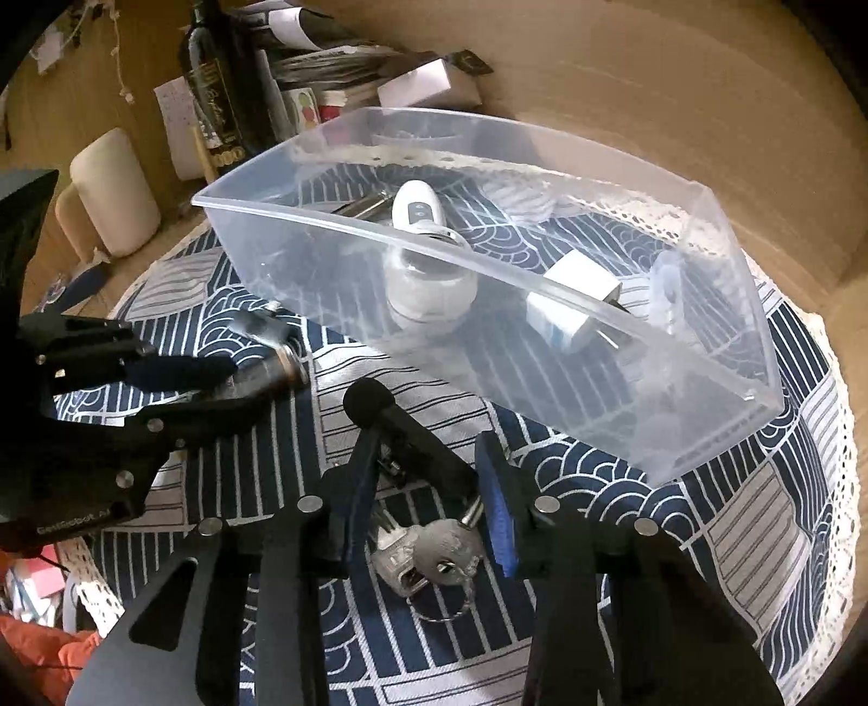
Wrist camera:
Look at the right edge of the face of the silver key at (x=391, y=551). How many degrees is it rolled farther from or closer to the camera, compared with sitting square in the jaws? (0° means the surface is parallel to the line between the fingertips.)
closer to the camera by 1°
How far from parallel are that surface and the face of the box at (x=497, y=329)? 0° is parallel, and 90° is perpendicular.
83°
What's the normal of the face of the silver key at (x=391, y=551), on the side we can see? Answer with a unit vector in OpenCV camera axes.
(0.00, -0.63, -0.78)
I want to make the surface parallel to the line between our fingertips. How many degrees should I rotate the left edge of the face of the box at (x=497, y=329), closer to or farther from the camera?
turn it closer to the camera by 29°
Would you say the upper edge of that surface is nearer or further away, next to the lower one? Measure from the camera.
nearer
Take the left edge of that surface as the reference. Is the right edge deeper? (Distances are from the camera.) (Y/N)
N
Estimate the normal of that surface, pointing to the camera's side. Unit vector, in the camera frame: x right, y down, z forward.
(-0.48, 0.75, -0.45)
